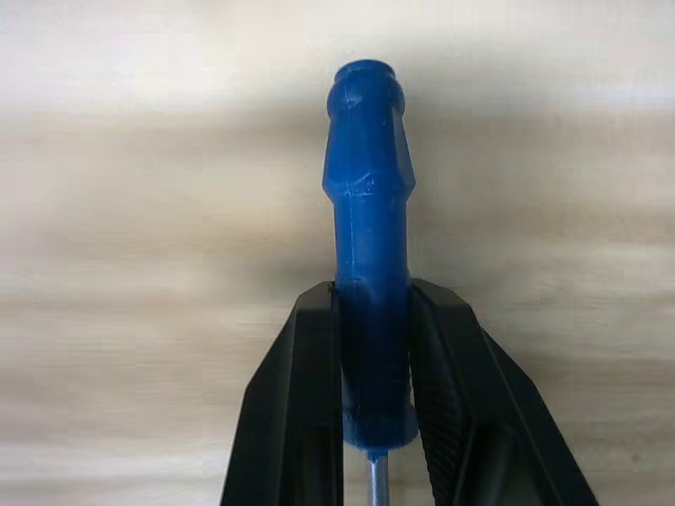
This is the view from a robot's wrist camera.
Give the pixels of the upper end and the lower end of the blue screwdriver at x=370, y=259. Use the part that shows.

x=363, y=60 and x=377, y=462

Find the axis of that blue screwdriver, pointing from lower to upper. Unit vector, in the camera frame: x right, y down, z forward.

x=-0.03, y=-1.00, z=-0.01

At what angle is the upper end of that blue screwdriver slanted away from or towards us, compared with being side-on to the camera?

towards by 2°

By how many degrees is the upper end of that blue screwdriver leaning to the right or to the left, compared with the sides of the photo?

left by 2°

